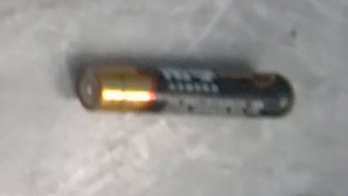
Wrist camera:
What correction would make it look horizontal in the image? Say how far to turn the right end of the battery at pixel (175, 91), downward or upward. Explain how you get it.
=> Ends: right (293, 96); left (77, 86)
Result: Turn it upward by 3 degrees
